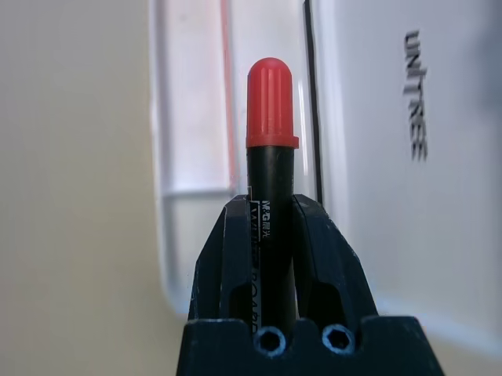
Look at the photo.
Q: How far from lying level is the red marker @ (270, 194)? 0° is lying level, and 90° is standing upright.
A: 1°
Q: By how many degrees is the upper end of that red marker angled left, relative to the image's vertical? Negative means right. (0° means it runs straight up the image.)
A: 1
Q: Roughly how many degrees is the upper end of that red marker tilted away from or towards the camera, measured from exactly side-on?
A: 4° away from the camera
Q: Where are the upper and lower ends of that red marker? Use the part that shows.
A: (266, 58) and (273, 332)
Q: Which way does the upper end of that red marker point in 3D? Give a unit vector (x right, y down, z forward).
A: (-0.02, -1.00, 0.08)
